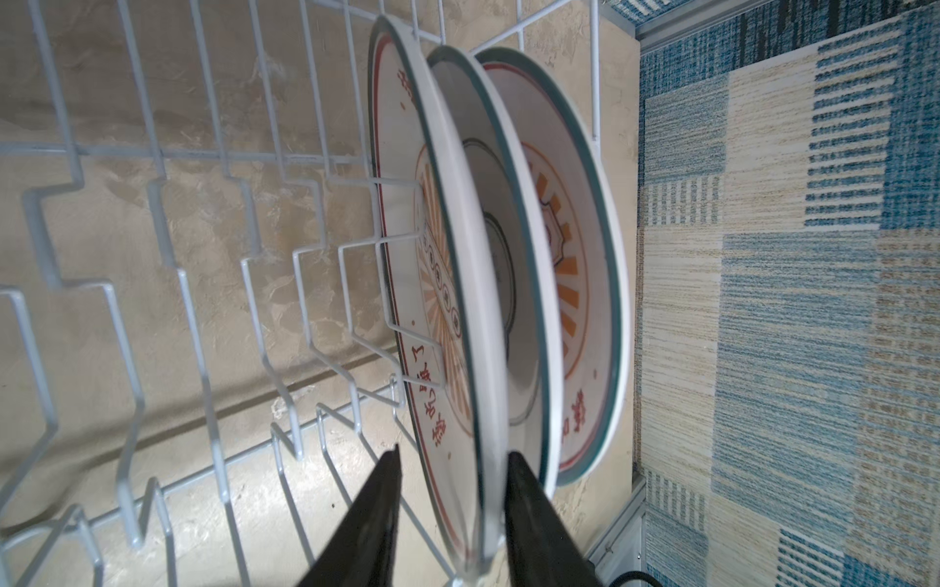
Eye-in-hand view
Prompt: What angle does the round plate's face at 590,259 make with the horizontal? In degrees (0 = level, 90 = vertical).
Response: 74°

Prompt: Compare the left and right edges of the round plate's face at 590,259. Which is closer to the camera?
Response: The right edge

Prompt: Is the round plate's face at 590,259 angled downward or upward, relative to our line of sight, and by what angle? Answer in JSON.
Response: {"direction": "down", "degrees": 4}

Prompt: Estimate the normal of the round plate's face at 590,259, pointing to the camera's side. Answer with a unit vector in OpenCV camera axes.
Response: [-0.90, 0.10, -0.43]

